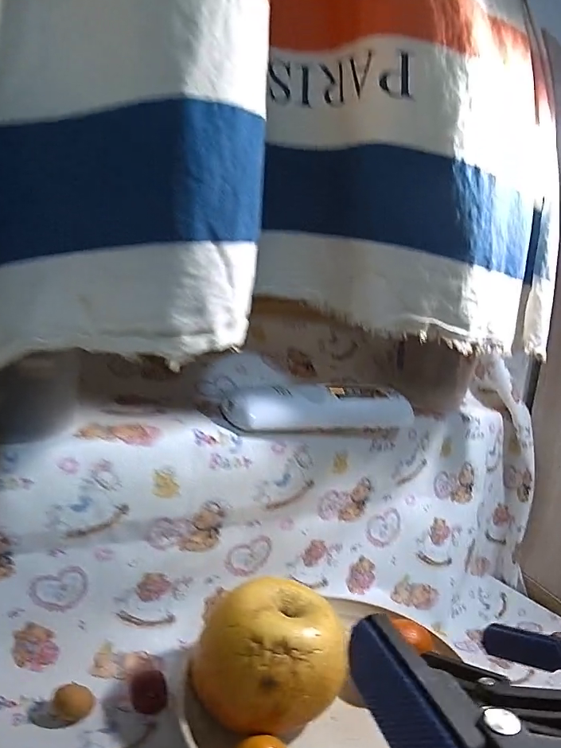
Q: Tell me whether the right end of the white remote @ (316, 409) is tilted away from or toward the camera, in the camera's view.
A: away
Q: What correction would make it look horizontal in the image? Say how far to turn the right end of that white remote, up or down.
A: turn it down by 1 degree
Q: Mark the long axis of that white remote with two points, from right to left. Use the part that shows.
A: (413, 407) and (220, 412)
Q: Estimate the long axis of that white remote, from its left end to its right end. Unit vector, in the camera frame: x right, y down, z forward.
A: (0.90, -0.01, 0.44)
